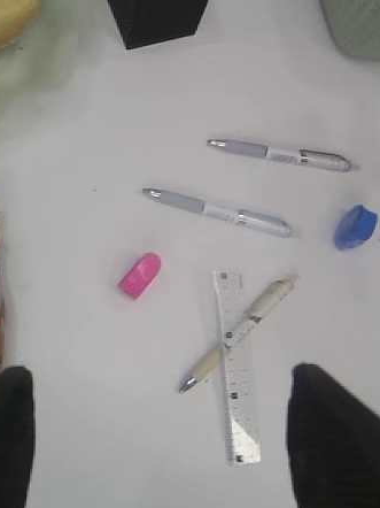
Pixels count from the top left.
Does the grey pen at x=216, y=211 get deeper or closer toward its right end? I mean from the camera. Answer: Deeper
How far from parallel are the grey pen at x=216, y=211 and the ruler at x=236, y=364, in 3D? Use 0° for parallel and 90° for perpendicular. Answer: 73°
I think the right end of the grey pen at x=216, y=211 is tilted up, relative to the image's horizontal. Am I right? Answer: No
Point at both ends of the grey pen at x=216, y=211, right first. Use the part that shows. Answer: x=293, y=230 and x=142, y=191
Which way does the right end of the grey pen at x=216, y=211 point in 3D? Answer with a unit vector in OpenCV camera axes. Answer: x=0.95, y=0.24, z=0.20
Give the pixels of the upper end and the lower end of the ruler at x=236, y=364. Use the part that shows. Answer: x=227, y=270 and x=246, y=464
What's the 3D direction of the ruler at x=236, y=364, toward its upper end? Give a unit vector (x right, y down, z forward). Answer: x=-0.09, y=-0.99, z=0.15
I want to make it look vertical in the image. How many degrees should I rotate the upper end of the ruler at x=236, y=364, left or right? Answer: Turn it right by 6°
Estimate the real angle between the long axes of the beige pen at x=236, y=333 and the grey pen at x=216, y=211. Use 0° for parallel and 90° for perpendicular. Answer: 55°
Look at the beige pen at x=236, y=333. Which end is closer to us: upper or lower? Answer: The lower end
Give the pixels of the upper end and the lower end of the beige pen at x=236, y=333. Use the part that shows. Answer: x=293, y=275 and x=180, y=391
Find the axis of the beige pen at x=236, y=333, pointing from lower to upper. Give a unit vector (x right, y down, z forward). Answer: x=0.69, y=-0.65, z=0.32
